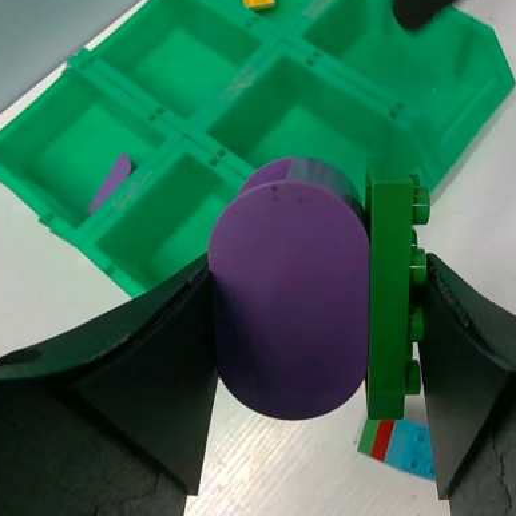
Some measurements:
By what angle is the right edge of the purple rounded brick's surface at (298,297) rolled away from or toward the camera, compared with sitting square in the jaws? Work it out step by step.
Normal (right, down, forward): [-0.15, 0.34, -0.93]
Line between the fingertips: [0.99, 0.02, -0.17]
Result: away by 1 deg
